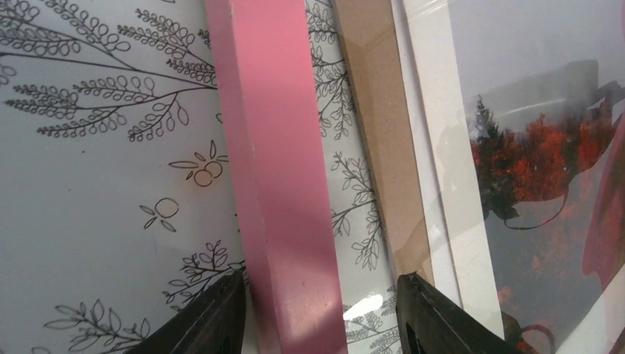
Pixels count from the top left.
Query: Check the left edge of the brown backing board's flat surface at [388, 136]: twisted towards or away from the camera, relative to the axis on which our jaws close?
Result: towards the camera
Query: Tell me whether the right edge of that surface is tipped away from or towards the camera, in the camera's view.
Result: away from the camera
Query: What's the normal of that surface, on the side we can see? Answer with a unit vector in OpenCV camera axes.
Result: x=0.45, y=0.05, z=-0.89
